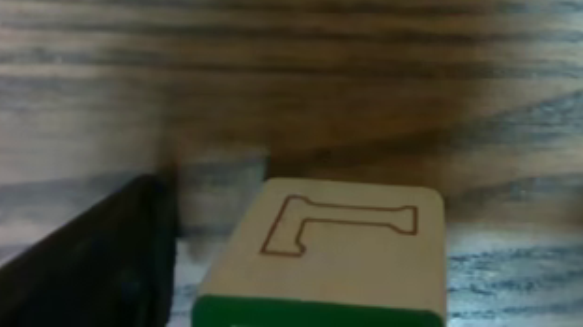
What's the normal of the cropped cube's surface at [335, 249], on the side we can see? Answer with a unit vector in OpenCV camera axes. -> x=-0.01, y=-0.90, z=-0.43
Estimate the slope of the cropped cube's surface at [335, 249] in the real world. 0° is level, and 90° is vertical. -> 88°
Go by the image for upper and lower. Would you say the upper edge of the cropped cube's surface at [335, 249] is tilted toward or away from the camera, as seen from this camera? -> Away
